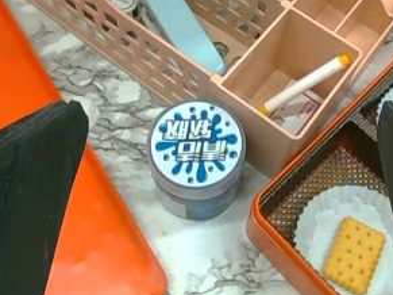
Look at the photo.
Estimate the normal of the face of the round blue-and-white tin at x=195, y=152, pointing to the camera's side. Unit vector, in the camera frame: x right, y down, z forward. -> x=-0.05, y=-0.36, z=-0.93
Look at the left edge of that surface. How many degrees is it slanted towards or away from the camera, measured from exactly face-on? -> away by 3 degrees
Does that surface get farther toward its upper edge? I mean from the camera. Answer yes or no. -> yes
